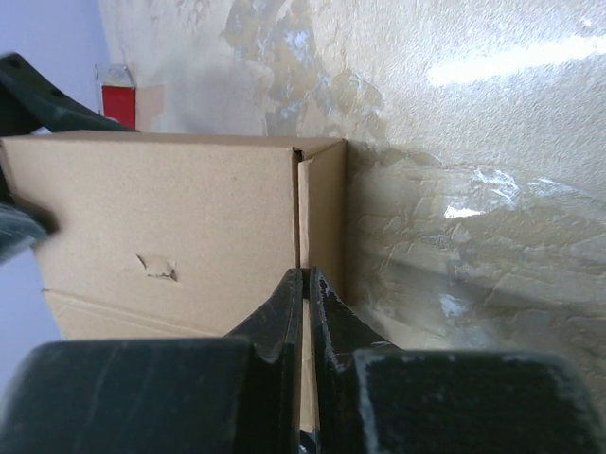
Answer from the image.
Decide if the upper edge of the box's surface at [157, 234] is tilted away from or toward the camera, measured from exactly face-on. toward
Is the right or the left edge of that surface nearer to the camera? right
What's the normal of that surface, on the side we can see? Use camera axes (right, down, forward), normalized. (-0.39, 0.33, -0.86)
